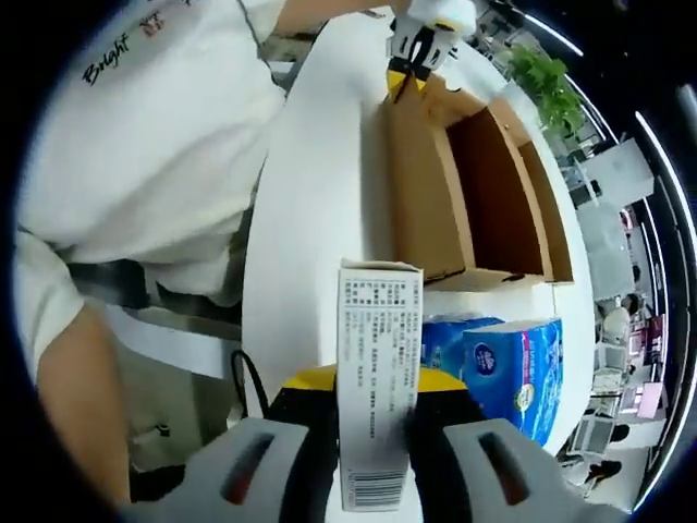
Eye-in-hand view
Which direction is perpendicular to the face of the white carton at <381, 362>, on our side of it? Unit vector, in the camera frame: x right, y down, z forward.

x=-0.01, y=-0.11, z=-0.99

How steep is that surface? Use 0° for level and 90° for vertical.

21 degrees

